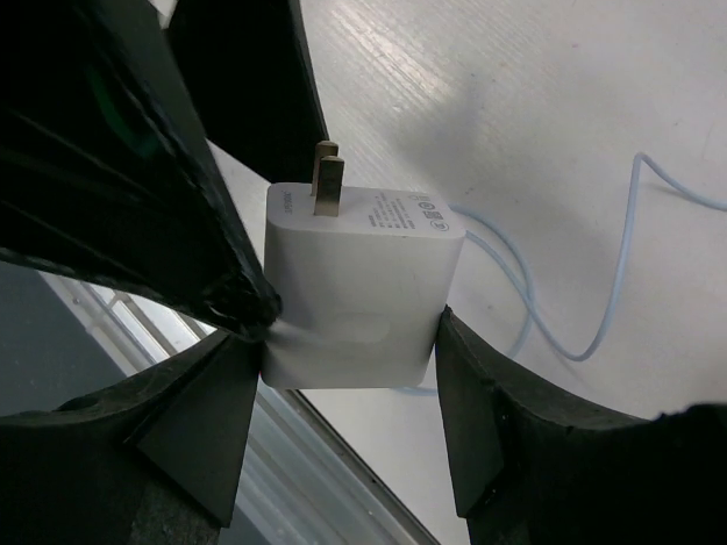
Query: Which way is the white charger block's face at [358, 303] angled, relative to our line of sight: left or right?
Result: right
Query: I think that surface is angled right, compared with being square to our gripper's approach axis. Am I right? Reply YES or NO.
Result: YES
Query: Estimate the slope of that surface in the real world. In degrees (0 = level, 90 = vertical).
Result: 36 degrees
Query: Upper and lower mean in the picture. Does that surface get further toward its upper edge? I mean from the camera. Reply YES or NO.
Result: NO
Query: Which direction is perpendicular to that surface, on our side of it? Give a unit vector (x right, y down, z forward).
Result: (0.14, 0.53, -0.83)
